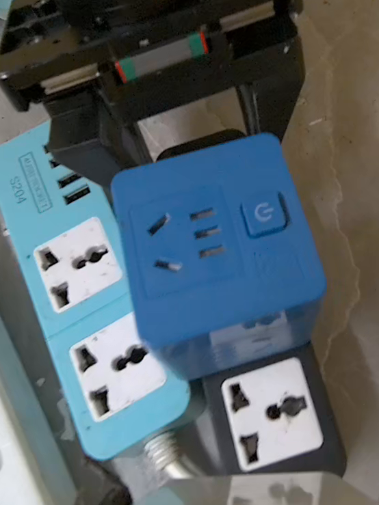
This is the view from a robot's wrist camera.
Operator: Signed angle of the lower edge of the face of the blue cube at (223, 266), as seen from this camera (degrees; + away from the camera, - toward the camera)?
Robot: -19
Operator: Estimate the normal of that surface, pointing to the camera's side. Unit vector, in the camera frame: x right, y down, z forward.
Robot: [-0.17, -0.35, -0.92]
